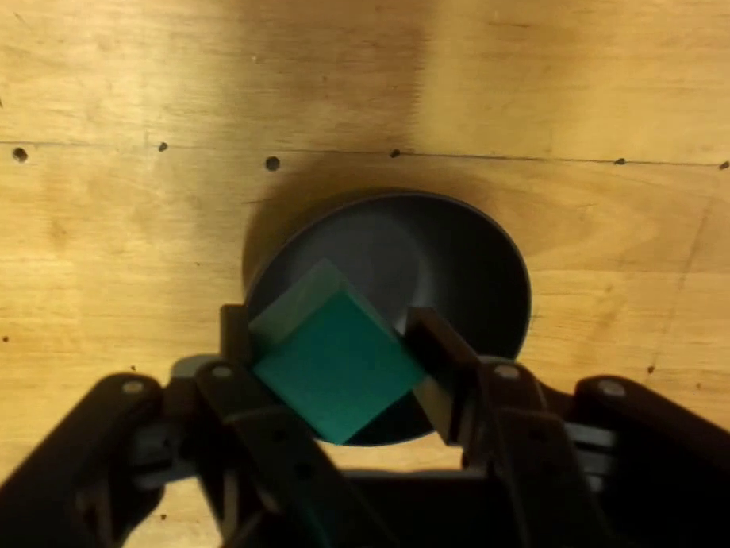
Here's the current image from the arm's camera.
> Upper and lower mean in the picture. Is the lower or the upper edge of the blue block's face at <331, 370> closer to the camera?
the upper edge
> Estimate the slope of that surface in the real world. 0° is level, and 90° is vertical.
9 degrees
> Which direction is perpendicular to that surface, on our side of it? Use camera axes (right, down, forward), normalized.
(0.26, 0.25, -0.93)
